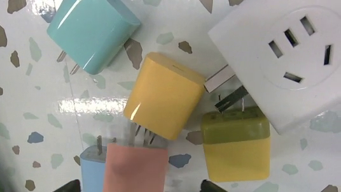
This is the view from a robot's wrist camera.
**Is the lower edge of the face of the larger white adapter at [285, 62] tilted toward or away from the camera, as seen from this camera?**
away from the camera

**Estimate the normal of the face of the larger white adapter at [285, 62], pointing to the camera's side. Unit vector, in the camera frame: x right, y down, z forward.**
(-0.15, 0.26, -0.95)

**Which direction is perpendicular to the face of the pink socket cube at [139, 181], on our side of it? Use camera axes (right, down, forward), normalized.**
(0.43, 0.00, -0.90)

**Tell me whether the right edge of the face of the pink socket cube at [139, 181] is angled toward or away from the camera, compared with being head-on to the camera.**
away from the camera

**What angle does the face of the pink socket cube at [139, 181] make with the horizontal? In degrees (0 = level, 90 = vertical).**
38 degrees

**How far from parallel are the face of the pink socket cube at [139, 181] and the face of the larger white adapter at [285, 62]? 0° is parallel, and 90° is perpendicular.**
37 degrees

